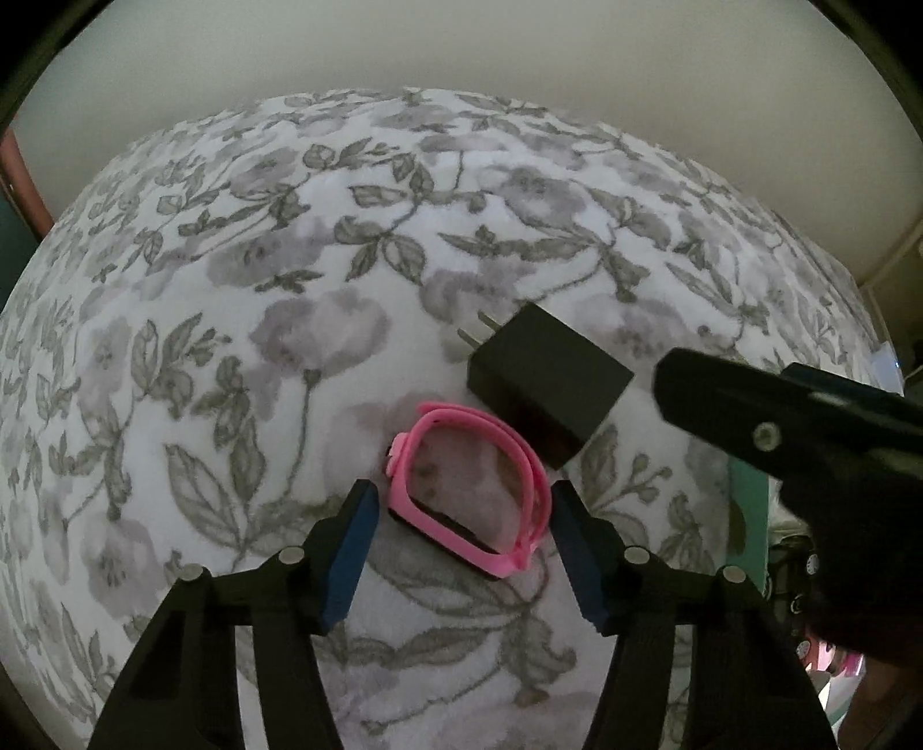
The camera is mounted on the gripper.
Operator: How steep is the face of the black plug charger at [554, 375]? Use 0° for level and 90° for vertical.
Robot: 4°
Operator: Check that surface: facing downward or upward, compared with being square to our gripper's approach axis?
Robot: upward
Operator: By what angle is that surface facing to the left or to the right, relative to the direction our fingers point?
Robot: 0°
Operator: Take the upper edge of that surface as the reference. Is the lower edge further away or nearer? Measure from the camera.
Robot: nearer
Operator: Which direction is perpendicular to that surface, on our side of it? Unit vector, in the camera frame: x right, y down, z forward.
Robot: x=0.02, y=-0.48, z=-0.88
